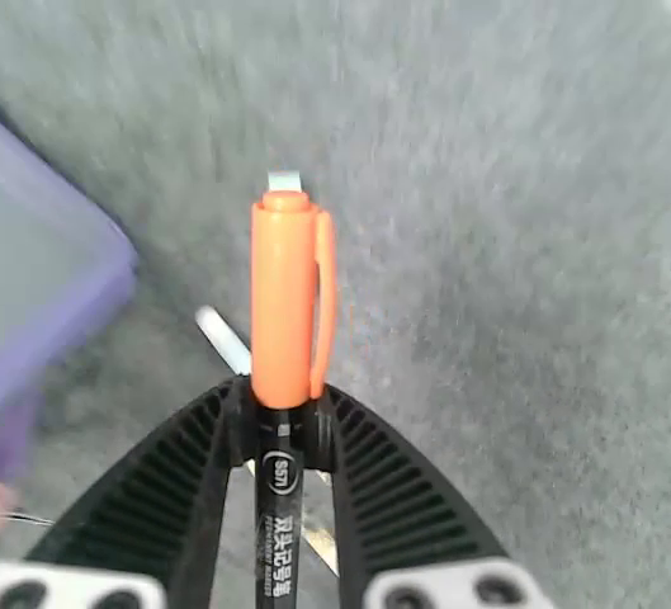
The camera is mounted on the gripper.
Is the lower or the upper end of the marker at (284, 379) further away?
the lower end
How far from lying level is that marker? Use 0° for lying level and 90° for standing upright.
20°
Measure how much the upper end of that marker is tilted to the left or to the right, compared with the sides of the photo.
3° to the right
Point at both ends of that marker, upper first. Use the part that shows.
(297, 174) and (271, 608)
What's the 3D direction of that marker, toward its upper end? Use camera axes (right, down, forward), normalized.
(0.08, -0.95, -0.31)
